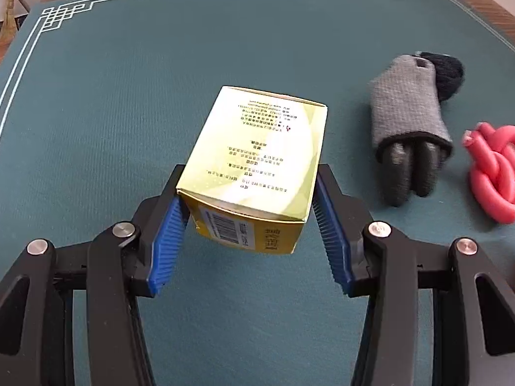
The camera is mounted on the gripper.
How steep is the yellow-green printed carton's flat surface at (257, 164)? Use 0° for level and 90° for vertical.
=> 6 degrees
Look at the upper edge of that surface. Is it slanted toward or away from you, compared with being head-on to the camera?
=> away from me
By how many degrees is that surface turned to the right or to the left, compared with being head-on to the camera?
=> 0 degrees
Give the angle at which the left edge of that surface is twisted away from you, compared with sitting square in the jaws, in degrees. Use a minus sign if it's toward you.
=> 1
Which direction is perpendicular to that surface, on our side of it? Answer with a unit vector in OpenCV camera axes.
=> [0.00, -0.41, -0.91]
